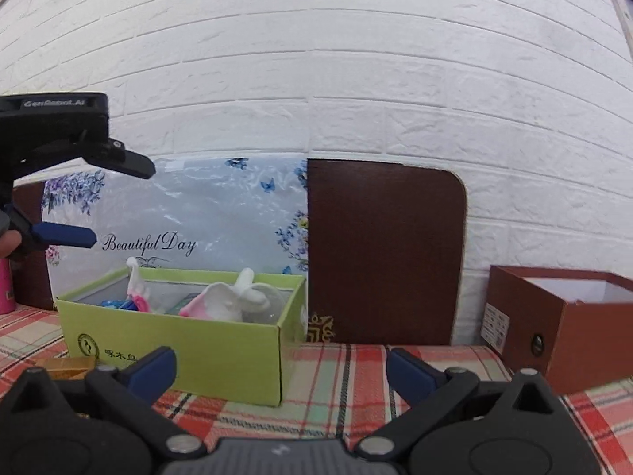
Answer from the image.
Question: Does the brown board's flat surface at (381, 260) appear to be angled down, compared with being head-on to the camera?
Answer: Yes

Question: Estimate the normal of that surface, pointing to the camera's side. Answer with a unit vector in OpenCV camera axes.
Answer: [-0.07, 0.09, -0.99]

